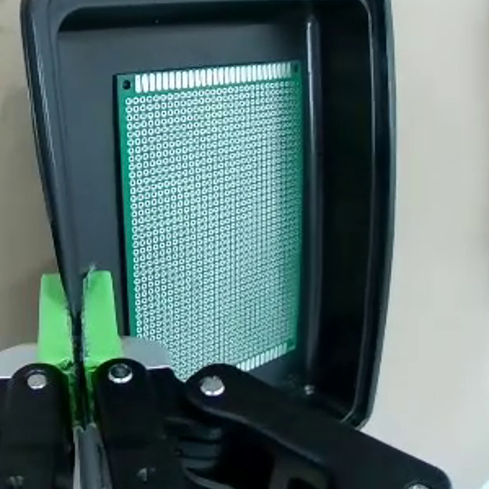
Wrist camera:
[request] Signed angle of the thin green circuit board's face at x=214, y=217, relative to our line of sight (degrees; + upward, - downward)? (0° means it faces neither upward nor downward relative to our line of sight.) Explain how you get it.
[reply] Normal (right, down, forward): [0.65, 0.27, -0.71]
Result: -17
